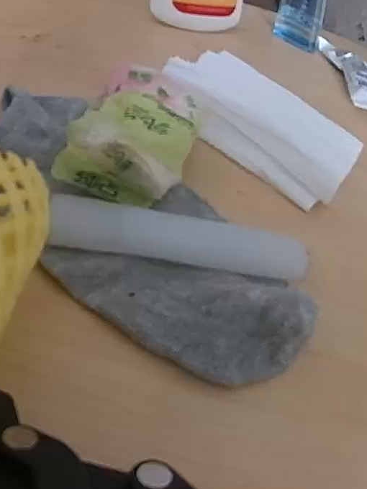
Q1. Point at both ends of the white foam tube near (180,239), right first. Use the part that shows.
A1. (308,263) and (49,218)

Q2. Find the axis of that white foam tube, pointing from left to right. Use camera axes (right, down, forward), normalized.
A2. [0.97, 0.16, 0.21]

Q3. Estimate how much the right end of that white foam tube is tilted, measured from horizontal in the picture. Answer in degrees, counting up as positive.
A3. -10

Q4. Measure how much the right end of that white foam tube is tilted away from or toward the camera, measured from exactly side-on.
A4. away by 13°

